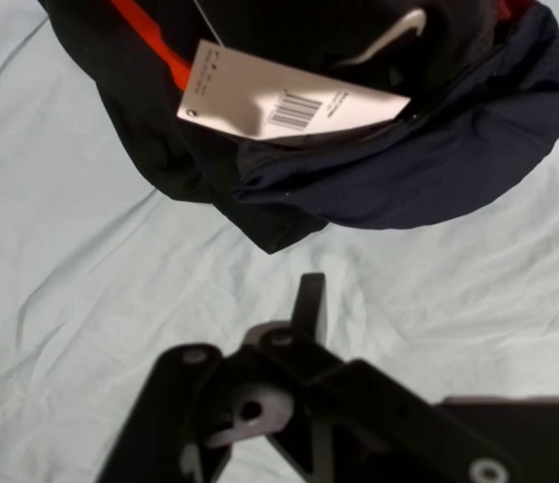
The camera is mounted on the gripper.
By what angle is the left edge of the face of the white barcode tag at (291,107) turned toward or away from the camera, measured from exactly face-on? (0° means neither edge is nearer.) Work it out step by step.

Normal (right, down, forward): x=0.05, y=0.93, z=-0.37
Result: toward by 5°

